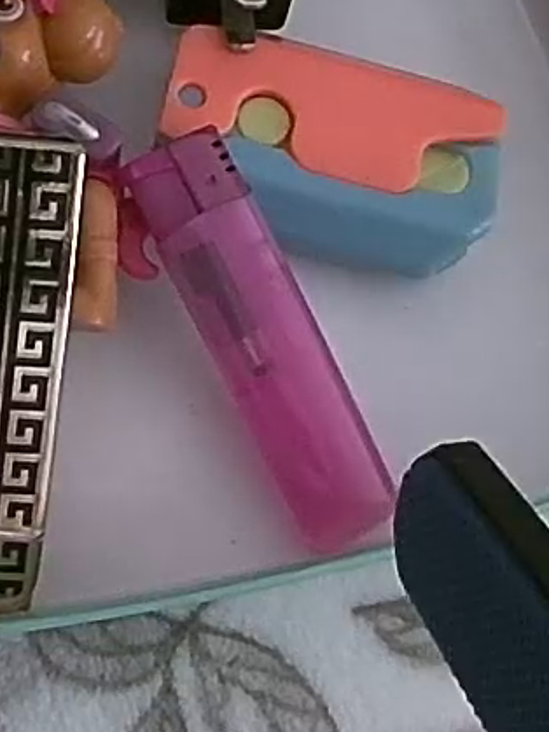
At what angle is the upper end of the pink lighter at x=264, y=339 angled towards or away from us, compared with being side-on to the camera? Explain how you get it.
Ends: upper x=162, y=140; lower x=360, y=539
Axis, lower to upper (right, down, forward): (-0.44, -0.87, -0.20)
Result: 10° towards us
